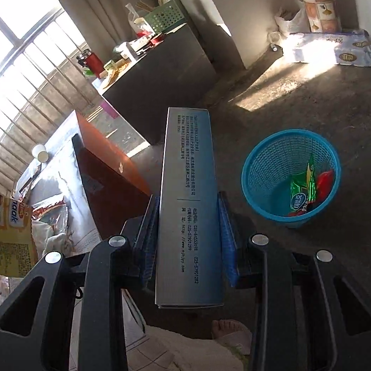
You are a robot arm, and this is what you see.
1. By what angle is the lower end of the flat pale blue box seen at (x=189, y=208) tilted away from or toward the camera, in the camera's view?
31° toward
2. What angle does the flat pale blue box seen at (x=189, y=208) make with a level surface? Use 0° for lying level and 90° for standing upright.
1°
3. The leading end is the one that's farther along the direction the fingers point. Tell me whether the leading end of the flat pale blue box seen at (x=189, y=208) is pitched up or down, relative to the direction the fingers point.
up
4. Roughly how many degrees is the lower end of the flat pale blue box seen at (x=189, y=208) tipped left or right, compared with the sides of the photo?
1° right
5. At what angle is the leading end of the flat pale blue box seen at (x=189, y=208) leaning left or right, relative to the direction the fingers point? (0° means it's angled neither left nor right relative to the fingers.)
1° left
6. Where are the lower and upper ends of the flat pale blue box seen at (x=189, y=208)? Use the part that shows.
(x=190, y=308) and (x=187, y=107)
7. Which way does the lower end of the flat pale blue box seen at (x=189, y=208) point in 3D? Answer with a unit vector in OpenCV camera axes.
x=0.01, y=0.86, z=-0.51
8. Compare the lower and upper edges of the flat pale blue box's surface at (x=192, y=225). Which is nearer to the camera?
lower
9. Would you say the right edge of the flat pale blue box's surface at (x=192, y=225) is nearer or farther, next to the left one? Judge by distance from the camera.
farther
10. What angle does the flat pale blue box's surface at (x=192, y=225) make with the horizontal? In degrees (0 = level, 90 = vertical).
36°
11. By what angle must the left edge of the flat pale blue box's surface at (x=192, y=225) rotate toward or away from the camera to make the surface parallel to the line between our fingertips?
turn it 6° away from the camera
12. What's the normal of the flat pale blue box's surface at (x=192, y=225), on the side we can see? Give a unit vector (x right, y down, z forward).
x=0.11, y=-0.51, z=-0.86
